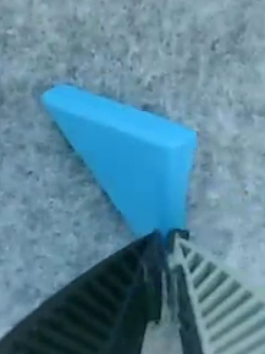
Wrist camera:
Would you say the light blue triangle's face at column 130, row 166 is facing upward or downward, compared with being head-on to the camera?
down
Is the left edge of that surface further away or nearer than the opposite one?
further away
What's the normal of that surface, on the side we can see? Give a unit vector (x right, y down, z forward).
[-0.50, 0.40, -0.77]
